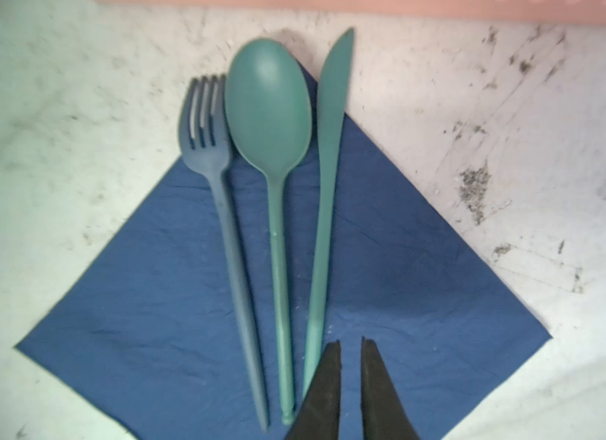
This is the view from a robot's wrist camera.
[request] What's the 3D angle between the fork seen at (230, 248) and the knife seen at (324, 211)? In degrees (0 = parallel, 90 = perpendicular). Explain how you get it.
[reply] Ends: upper (194, 74); lower (268, 428)
Axis, lower to upper (right, down, forward): [-0.17, -0.97, -0.16]
Other ends: upper (338, 26); lower (311, 397)
Other axis, lower to upper: [0.07, -0.99, -0.11]
Result: 14°
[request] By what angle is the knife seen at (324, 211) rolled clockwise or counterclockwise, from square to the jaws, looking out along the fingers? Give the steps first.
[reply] Ends: upper (338, 26); lower (311, 397)
Axis, lower to upper (right, down, forward): [0.07, -0.99, -0.11]
Fingers: [0.15, -0.47, 0.87]
Result: clockwise by 5°
